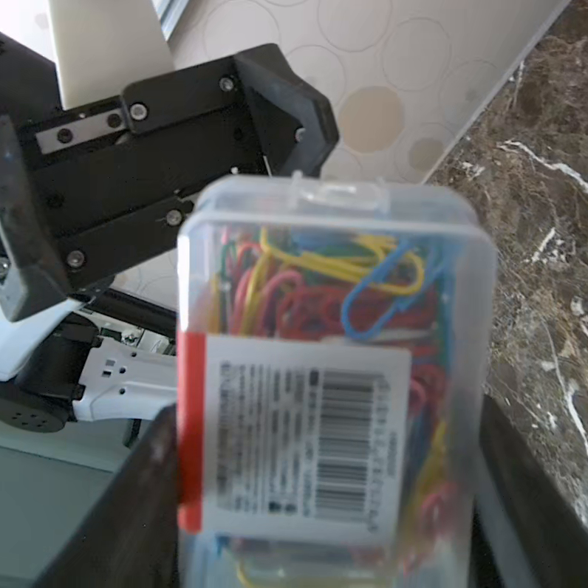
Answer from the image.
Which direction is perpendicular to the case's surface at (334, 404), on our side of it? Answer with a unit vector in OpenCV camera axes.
(-0.05, 0.33, -0.94)
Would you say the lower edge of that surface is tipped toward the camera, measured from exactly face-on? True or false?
false
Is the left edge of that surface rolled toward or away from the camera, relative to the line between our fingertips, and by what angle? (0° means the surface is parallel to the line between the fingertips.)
1° toward the camera
